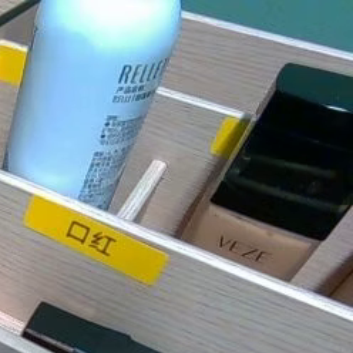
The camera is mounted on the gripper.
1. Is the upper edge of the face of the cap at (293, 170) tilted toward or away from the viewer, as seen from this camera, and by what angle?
24 deg toward.
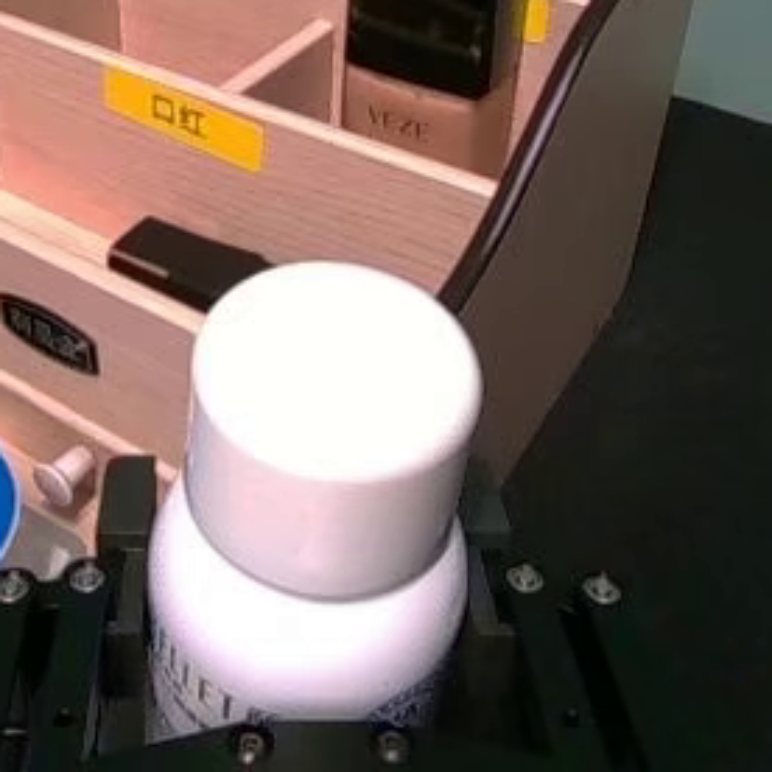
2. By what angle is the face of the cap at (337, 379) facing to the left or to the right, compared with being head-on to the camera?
6 deg right.
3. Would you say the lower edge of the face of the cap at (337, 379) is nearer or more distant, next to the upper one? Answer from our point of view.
Nearer.
